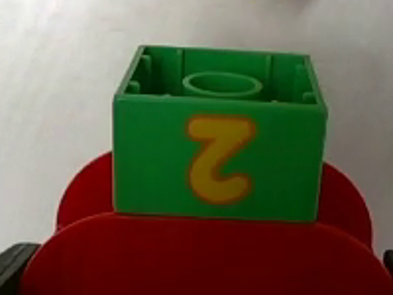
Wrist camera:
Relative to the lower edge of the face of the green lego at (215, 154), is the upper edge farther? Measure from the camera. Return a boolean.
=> false
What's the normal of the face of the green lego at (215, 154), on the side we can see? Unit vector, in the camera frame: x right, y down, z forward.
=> x=-0.03, y=0.38, z=-0.92
